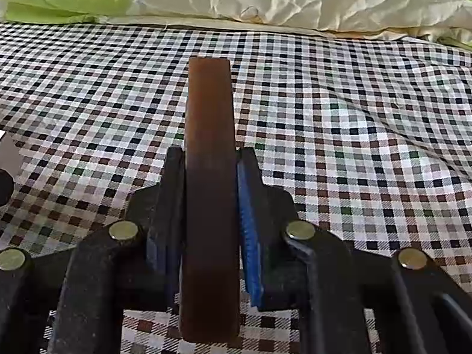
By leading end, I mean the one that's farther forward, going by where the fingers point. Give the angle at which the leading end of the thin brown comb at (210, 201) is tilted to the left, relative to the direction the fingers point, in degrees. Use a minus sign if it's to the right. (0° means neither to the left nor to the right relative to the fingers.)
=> 0
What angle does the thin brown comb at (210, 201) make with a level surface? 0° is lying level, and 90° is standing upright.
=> 17°
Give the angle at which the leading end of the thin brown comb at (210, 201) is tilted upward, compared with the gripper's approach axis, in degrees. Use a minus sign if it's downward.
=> 33
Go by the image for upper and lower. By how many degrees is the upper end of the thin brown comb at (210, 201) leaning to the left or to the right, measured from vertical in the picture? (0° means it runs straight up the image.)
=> 0°
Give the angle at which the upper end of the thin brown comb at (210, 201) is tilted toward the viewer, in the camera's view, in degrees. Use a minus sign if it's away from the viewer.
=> -25
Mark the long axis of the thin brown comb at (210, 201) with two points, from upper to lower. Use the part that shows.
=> (210, 57) and (210, 343)
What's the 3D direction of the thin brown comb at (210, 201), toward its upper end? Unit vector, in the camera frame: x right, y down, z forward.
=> [-0.04, -0.91, 0.42]
